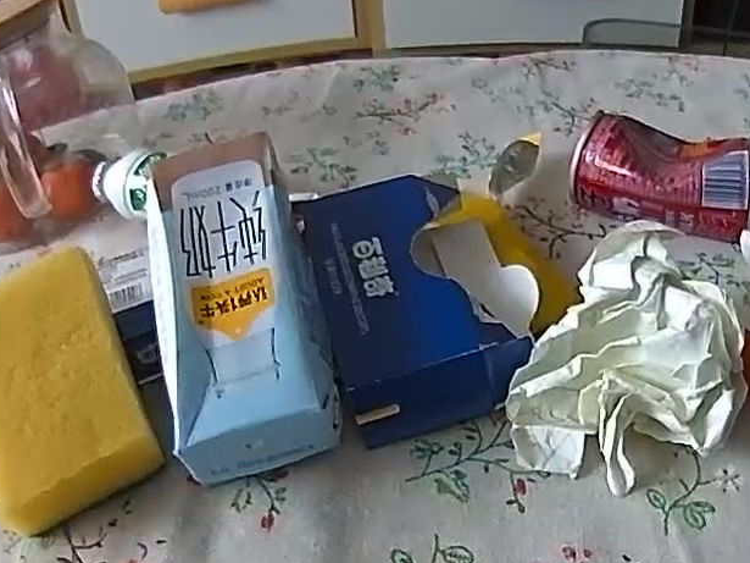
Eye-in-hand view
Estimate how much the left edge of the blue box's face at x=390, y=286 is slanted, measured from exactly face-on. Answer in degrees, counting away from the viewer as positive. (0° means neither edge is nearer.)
6
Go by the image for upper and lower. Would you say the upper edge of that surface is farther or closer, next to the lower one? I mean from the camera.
Farther
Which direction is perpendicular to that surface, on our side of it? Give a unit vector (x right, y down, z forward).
[-0.09, -0.63, -0.77]
